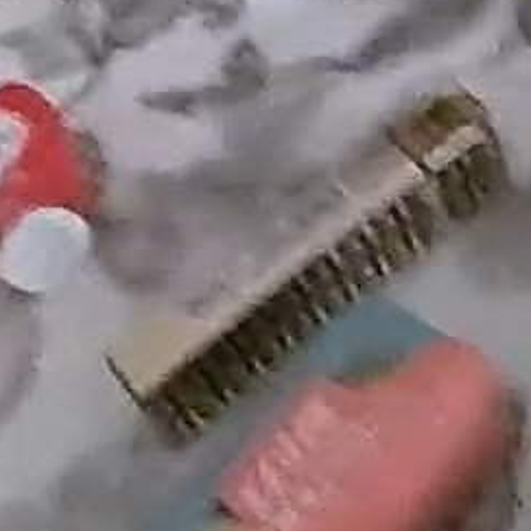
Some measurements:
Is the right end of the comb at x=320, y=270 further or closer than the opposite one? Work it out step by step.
Ends: right x=500, y=130; left x=149, y=422
Axis, left to right (right, down, forward): [0.78, -0.62, 0.11]
Result: Further.
